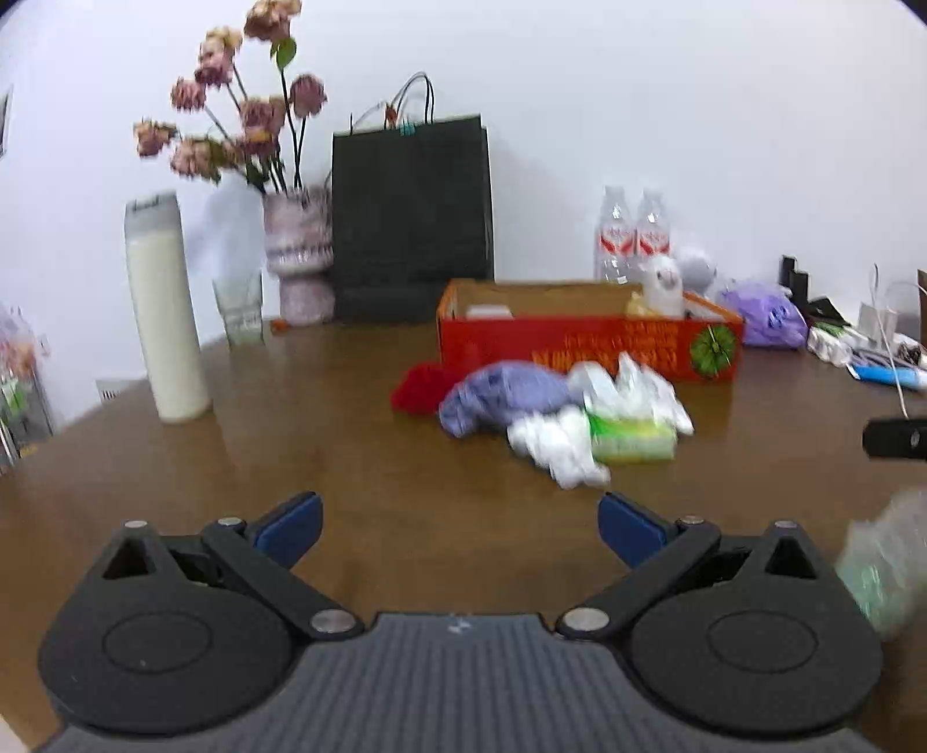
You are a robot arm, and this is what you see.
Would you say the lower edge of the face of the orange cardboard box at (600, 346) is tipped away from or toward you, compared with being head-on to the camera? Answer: away
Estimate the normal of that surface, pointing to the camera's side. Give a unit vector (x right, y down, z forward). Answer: [-0.09, 0.40, -0.91]
